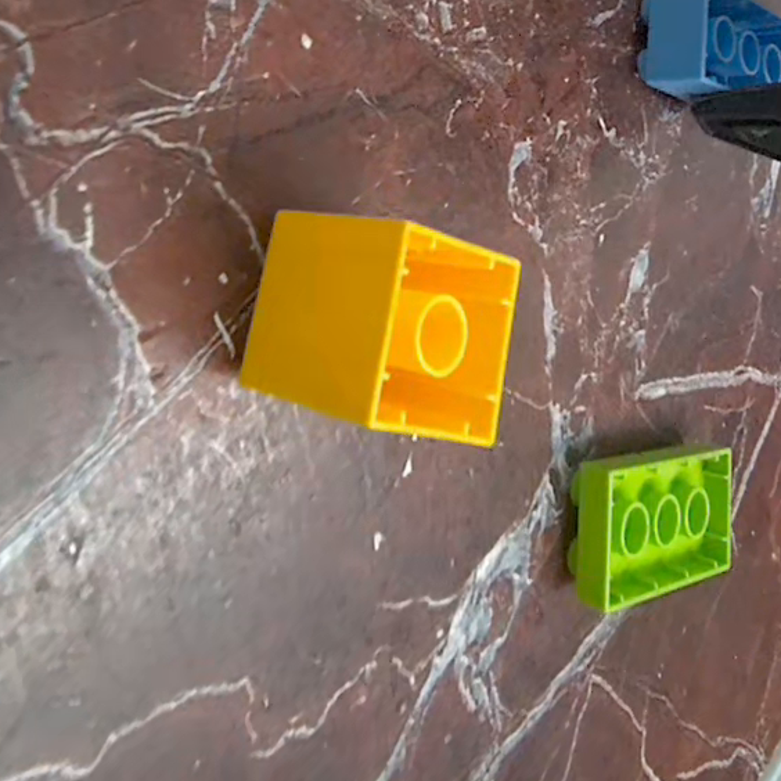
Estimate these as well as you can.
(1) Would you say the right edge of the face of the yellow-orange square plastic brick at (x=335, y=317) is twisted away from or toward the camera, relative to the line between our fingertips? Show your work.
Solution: Normal (right, down, forward): (-0.70, -0.08, -0.71)
Line between the fingertips: (1.00, 0.00, 0.00)
Result: toward the camera
